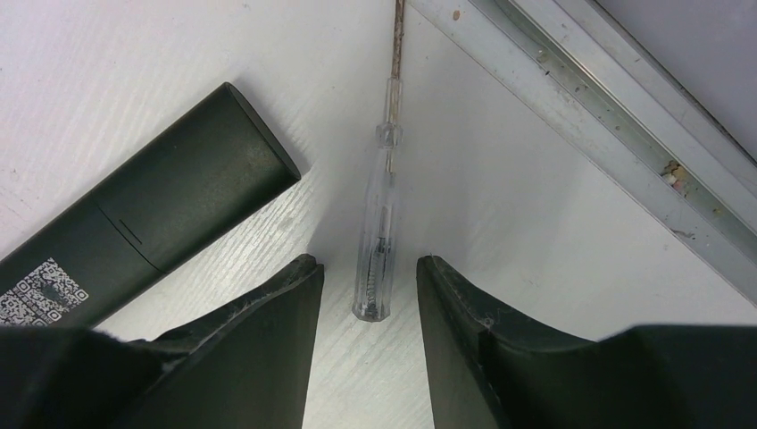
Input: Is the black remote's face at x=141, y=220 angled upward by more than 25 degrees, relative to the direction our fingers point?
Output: Yes.
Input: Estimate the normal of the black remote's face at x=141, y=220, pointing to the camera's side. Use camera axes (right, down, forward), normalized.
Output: x=0.03, y=0.27, z=-0.96
